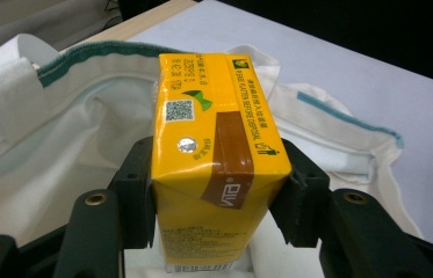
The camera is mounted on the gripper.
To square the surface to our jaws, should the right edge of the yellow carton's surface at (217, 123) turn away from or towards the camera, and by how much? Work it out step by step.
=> Normal (right, down, forward): [0.12, -0.57, -0.81]
Line between the fingertips: [0.99, 0.01, 0.12]
Result: turn it 1 degree towards the camera
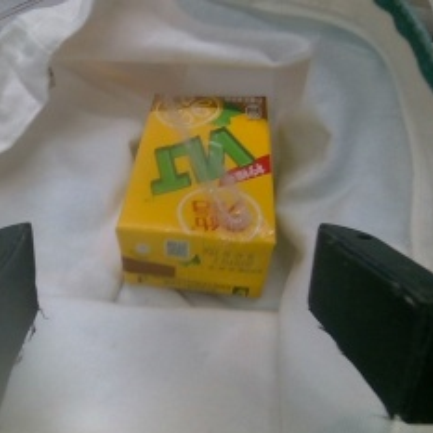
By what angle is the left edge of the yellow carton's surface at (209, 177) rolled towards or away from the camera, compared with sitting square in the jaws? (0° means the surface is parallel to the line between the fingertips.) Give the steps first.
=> Normal (right, down, forward): [0.07, -0.66, -0.75]
Line between the fingertips: [0.98, 0.01, 0.20]
Result: 5 degrees away from the camera
